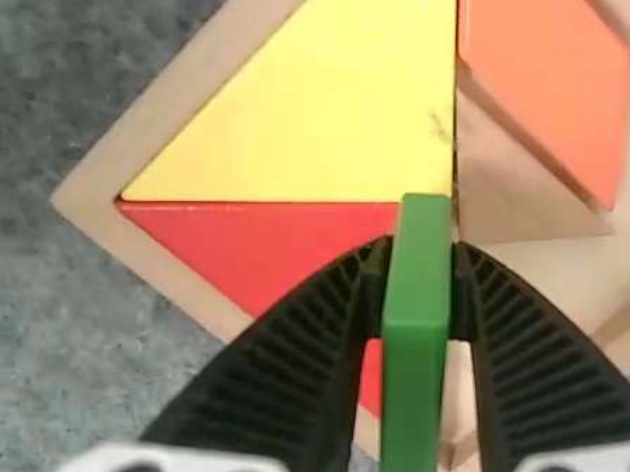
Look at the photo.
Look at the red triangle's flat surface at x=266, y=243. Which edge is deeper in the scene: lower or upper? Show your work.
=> Normal (right, down, forward): (-0.11, 0.43, -0.90)
Result: the lower edge
